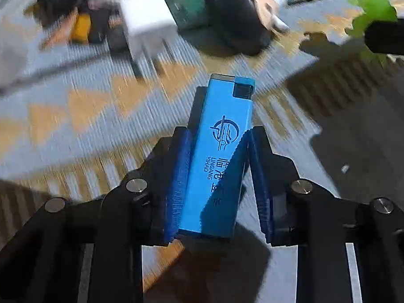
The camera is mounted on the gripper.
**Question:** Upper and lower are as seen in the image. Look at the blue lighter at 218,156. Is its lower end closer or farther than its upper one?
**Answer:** closer

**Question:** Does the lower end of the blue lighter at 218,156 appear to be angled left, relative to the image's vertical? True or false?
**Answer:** true

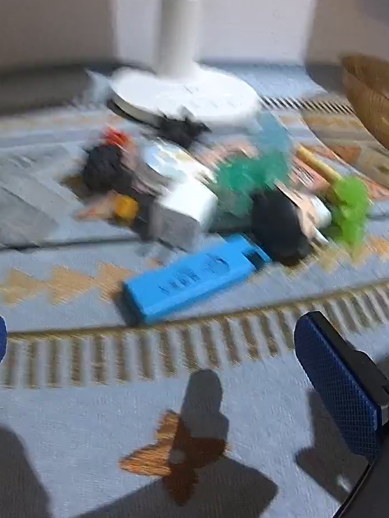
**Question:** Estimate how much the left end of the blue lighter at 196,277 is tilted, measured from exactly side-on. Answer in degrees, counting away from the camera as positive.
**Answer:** -27

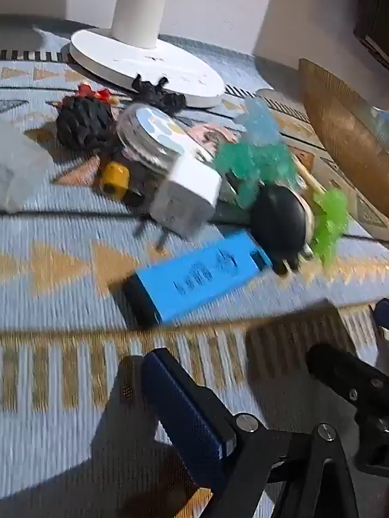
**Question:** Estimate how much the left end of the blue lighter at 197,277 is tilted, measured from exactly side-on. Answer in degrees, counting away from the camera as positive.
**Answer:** -45

